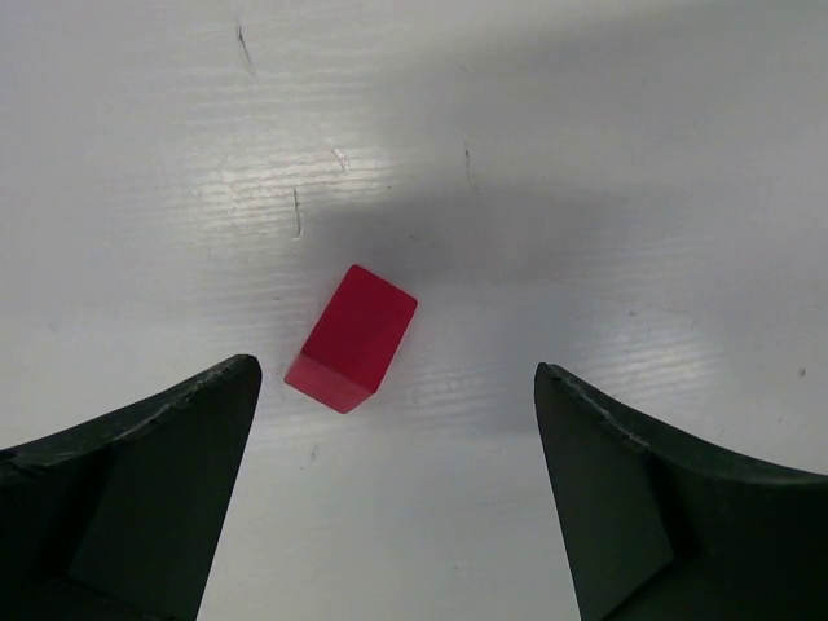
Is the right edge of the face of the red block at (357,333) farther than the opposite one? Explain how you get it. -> Normal (right, down, forward): x=0.36, y=-0.37, z=-0.86
Result: Yes
